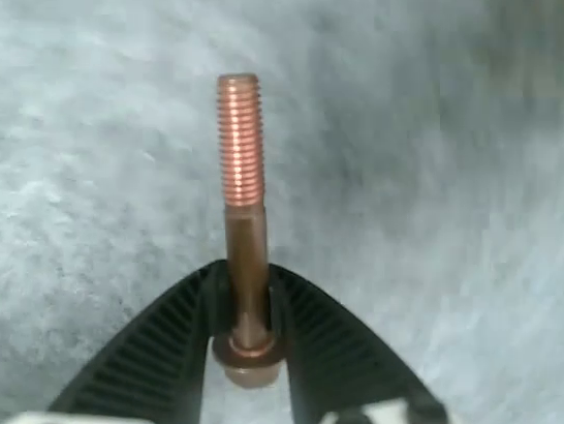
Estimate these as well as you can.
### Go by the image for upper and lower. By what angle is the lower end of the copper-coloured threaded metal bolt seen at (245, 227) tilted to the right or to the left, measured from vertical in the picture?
3° right

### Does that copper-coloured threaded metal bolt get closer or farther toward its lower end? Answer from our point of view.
Farther

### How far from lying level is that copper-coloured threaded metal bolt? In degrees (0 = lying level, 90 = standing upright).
3°

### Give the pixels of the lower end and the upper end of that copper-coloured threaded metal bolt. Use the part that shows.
(253, 387) and (237, 74)

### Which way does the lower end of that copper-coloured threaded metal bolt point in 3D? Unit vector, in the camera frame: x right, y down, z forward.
x=0.02, y=0.92, z=0.39

